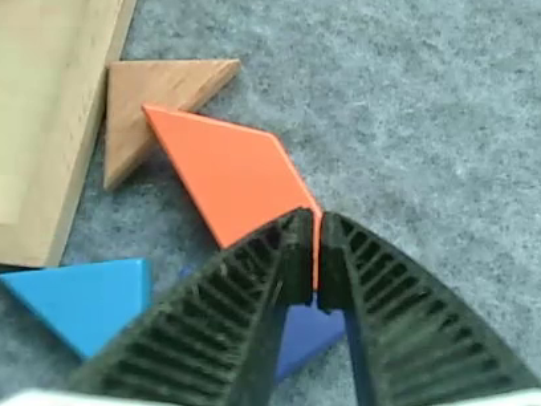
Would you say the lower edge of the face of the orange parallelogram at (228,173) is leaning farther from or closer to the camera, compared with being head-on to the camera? closer to the camera
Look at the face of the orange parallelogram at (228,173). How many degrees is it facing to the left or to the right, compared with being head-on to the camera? 4° to the left
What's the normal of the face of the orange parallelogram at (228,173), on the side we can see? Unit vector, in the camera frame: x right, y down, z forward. [0.00, -0.18, -0.98]
